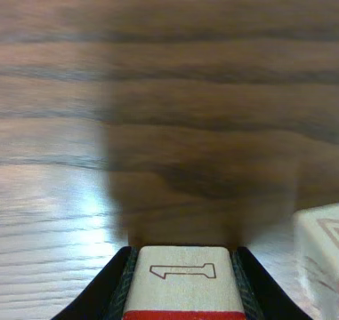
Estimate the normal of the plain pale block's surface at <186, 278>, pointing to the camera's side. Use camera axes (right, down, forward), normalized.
[0.00, -0.94, -0.34]
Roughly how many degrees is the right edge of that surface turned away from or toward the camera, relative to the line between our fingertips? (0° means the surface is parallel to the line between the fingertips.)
0 deg
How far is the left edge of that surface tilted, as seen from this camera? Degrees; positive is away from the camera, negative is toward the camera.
-1
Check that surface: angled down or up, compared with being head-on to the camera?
up
